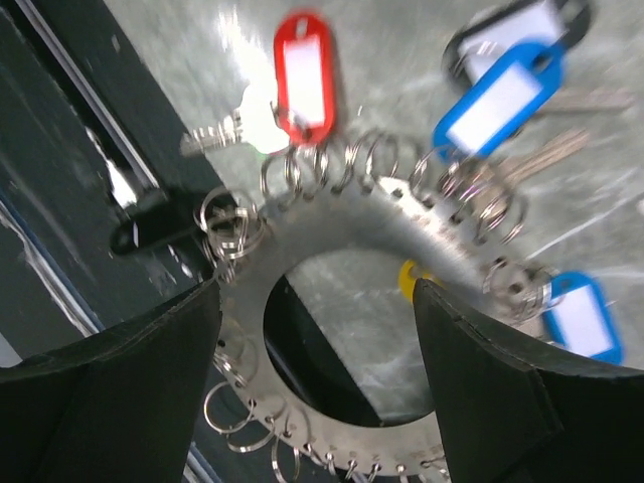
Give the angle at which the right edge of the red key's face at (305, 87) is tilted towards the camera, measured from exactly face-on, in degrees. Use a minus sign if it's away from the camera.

18

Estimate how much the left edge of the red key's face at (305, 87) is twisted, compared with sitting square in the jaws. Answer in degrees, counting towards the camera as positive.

-13

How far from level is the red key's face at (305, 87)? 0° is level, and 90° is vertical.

8°

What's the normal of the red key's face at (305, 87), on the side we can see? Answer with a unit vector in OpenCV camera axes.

[-0.25, 0.12, -0.96]

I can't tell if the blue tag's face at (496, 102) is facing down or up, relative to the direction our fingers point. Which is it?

up

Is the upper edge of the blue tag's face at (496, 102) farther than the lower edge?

no

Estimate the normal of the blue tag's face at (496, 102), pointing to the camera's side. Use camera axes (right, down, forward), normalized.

[-0.17, 0.51, -0.84]

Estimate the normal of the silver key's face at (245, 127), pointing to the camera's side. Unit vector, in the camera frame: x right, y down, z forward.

[-0.22, 0.25, -0.94]

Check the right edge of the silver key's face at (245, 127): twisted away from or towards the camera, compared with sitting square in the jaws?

towards

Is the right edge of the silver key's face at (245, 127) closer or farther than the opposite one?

closer

